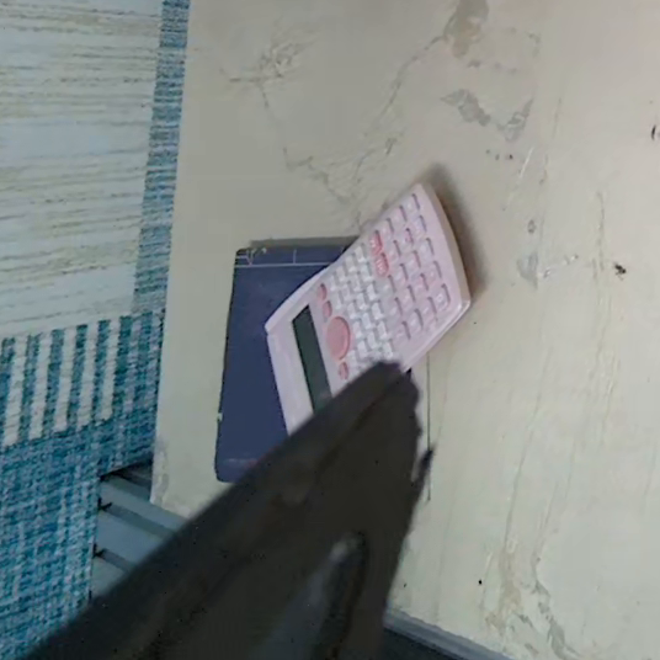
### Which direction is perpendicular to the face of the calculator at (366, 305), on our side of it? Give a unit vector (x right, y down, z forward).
(-0.83, 0.10, -0.55)

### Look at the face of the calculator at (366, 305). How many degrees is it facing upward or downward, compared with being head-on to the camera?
down by 9°

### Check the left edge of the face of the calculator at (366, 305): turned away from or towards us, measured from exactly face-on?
away

